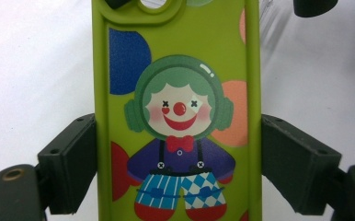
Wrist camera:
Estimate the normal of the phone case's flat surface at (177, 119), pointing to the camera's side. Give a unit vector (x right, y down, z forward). x=0.05, y=0.00, z=-1.00
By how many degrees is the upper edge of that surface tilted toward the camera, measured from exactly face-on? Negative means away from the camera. 3
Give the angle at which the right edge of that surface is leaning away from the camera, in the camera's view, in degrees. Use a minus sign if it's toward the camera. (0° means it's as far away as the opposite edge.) 3
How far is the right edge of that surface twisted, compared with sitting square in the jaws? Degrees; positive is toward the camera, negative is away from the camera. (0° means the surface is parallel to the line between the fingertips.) 2
